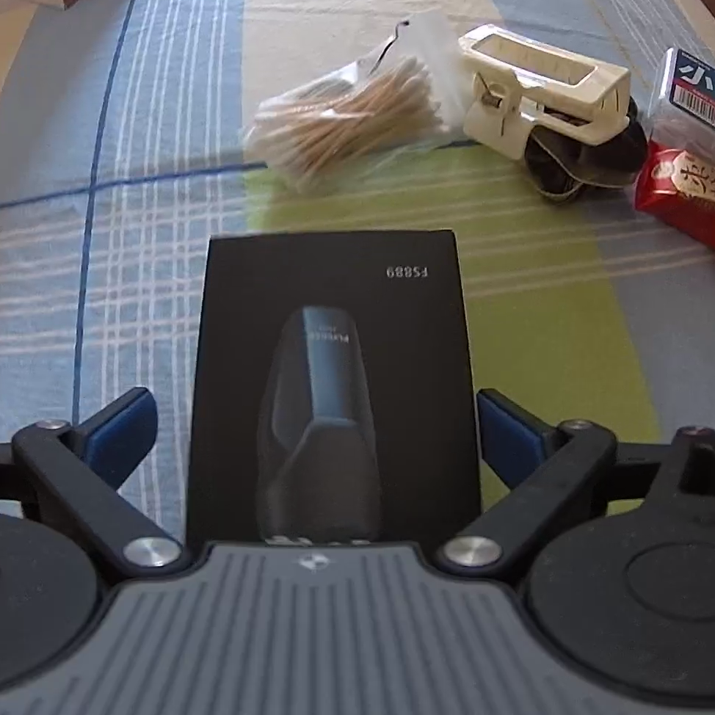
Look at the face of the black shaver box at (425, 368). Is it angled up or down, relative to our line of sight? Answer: up
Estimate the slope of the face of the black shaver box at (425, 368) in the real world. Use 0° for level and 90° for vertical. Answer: 6 degrees
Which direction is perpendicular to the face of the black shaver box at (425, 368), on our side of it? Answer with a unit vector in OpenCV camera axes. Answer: x=0.04, y=-0.37, z=-0.93
